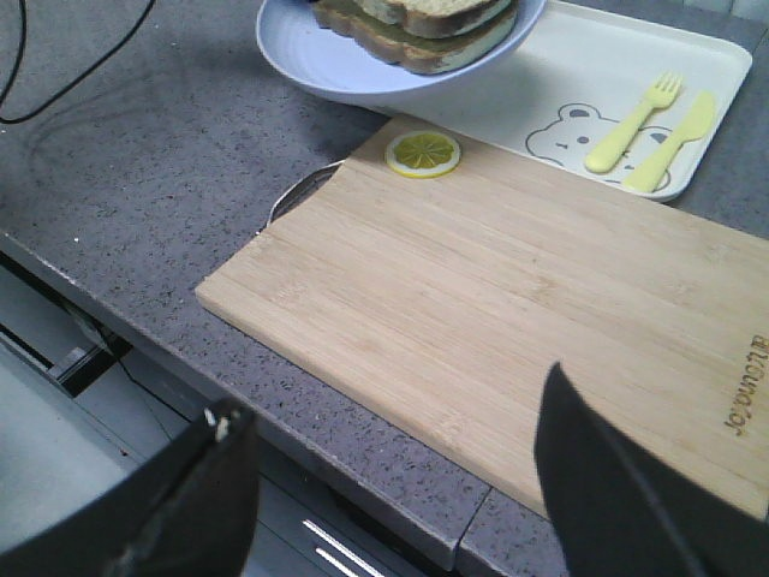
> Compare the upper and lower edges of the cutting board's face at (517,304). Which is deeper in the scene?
the upper edge
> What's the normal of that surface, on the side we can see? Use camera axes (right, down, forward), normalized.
[-0.03, -0.65, -0.76]
